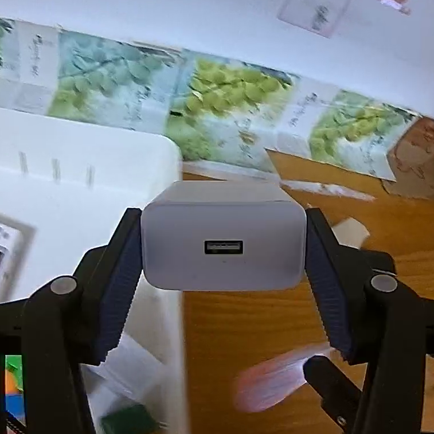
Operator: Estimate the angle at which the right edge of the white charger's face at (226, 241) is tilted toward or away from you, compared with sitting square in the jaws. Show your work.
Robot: Normal (right, down, forward): x=0.01, y=0.23, z=-0.97
Line between the fingertips: x=1.00, y=0.00, z=0.00
Result: 0 degrees.
